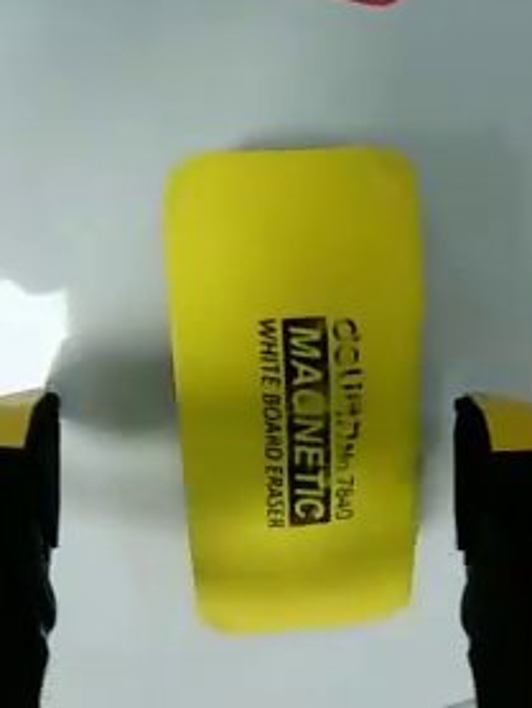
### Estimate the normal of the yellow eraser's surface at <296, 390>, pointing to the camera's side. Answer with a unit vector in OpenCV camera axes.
(0.05, 0.21, -0.98)

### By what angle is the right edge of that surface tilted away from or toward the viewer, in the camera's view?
away from the viewer by 6 degrees

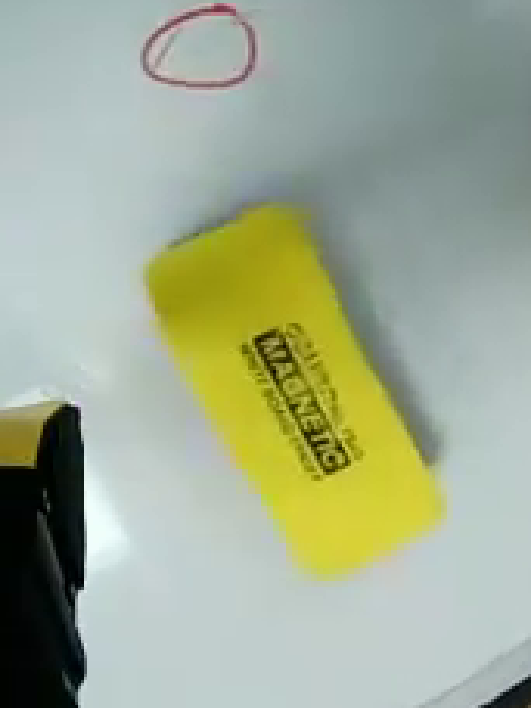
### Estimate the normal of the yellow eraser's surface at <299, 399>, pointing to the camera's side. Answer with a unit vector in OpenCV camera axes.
(0.09, 0.13, -0.99)

